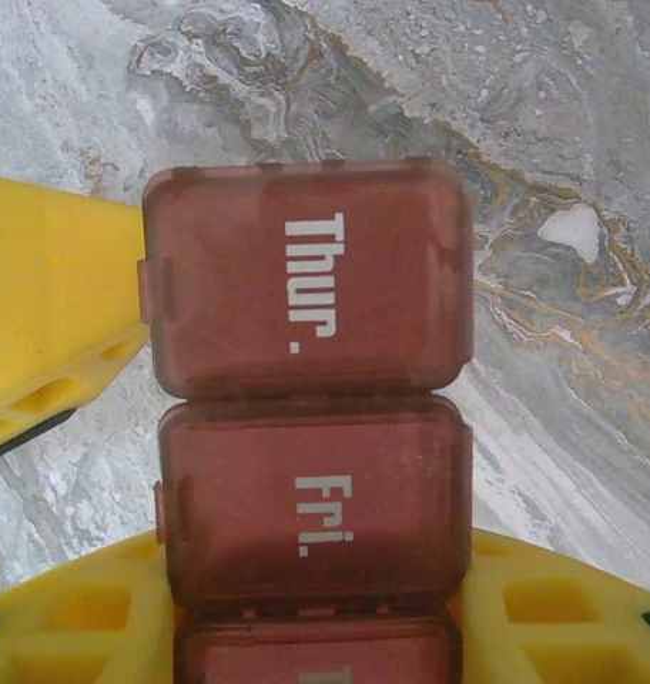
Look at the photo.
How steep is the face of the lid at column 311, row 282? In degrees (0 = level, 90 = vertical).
25 degrees

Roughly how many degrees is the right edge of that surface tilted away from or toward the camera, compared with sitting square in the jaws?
0 degrees

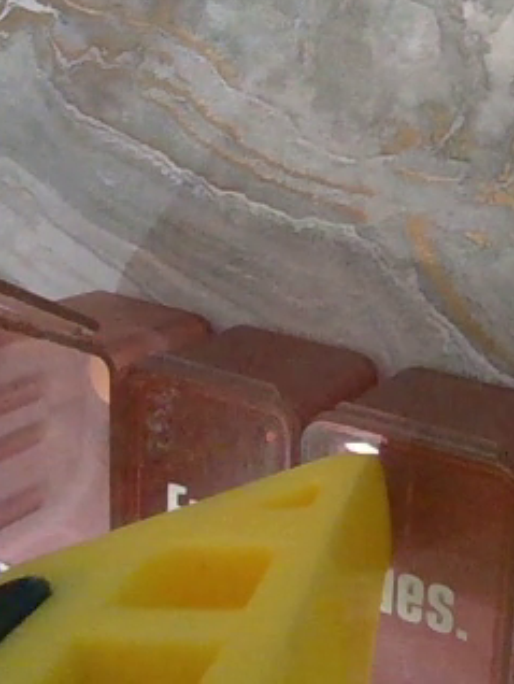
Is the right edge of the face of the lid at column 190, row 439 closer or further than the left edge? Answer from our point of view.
closer

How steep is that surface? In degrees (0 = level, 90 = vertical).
2 degrees

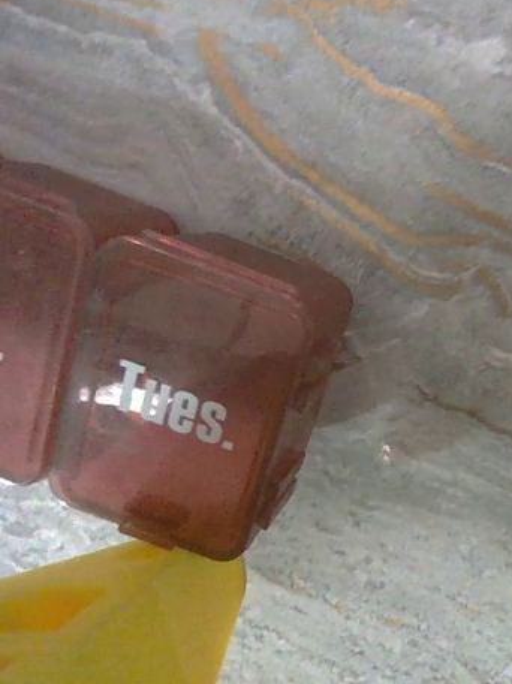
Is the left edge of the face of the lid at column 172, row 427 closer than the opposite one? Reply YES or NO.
NO

